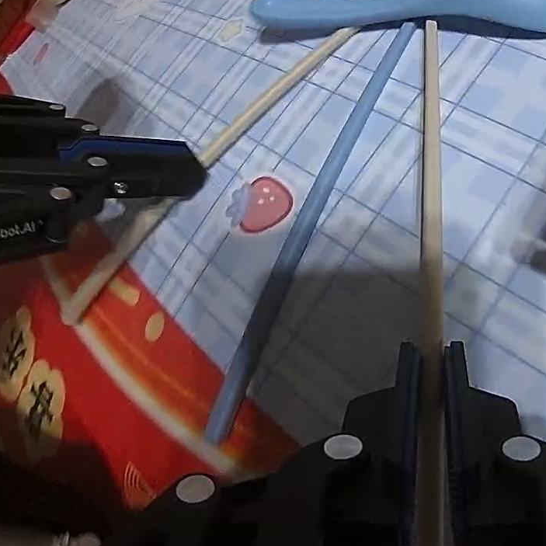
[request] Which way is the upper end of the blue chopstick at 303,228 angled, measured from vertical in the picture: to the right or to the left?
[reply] Right.
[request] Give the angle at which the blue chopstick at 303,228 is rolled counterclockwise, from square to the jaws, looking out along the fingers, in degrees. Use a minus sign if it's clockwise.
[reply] -25
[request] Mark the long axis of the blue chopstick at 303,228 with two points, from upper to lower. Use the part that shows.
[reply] 411,21 and 212,441
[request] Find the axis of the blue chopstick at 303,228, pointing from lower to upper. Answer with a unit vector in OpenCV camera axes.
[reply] [0.42, -0.91, 0.01]
